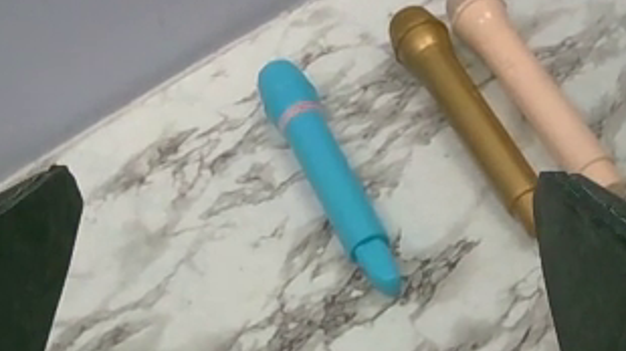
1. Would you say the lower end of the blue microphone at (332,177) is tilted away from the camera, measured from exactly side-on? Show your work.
Ends: lower (395,295); upper (270,62)
Axis, upper to lower (right, down, forward): [0.37, 0.70, -0.61]
Result: No.
